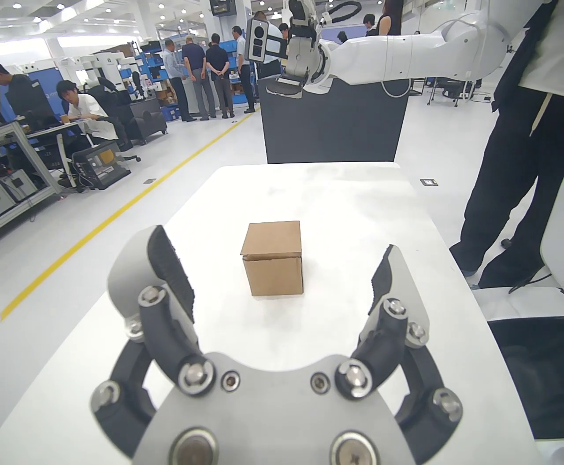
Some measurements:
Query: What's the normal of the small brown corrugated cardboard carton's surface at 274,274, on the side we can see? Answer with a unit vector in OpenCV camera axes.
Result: (-0.01, 0.60, -0.80)
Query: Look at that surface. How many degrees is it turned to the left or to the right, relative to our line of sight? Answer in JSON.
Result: {"direction": "left", "degrees": 3}
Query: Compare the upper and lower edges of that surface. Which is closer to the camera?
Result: The upper edge
